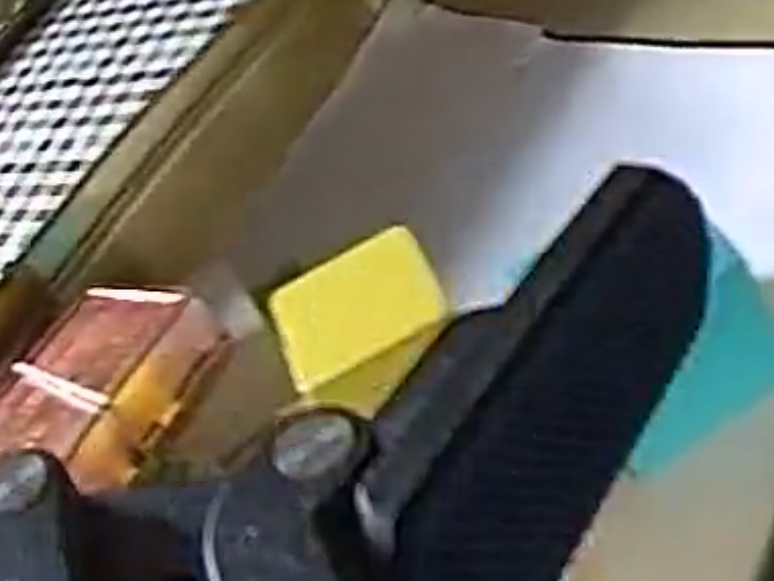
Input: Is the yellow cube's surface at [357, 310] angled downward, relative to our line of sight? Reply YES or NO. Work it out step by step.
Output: Normal (right, down, forward): x=-0.45, y=-0.66, z=-0.60
Result: NO
